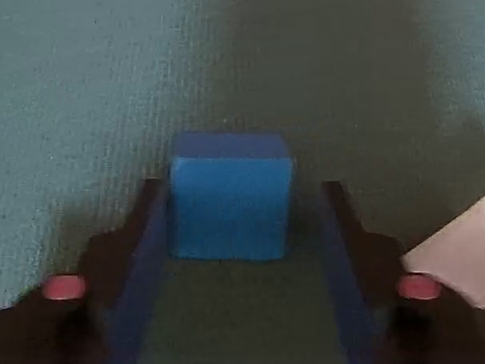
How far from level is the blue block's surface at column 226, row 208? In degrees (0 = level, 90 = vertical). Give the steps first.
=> Normal (right, down, forward): x=0.01, y=0.41, z=-0.91
Up: x=0.07, y=-0.44, z=-0.89
Result: 51°.
